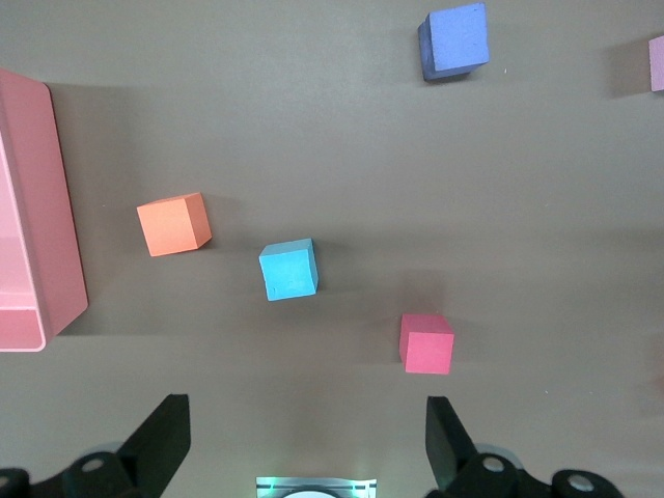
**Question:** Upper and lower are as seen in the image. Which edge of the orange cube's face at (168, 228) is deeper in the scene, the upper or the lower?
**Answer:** Lower

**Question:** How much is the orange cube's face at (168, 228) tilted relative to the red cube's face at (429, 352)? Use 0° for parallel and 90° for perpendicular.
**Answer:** 6°

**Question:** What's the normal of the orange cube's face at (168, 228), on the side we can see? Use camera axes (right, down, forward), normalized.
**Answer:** (0.06, 0.22, -0.97)

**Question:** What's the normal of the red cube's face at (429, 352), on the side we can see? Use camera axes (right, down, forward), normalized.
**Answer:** (-0.05, 0.23, -0.97)

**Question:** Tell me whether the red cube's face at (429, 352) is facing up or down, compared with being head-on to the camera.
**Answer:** Down

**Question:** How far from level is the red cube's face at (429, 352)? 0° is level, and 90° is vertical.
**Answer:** 3°

